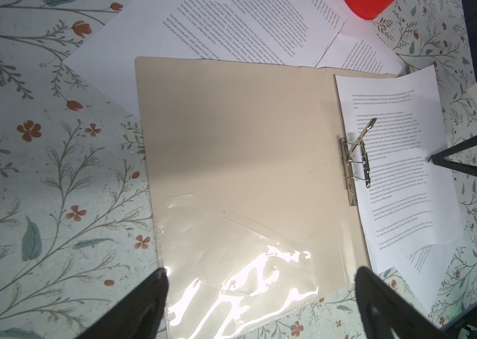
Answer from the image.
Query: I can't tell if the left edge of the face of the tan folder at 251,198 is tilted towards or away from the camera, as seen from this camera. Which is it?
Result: towards
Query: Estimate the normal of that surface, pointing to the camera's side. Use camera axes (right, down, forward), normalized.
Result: x=0.24, y=-0.09, z=-0.97
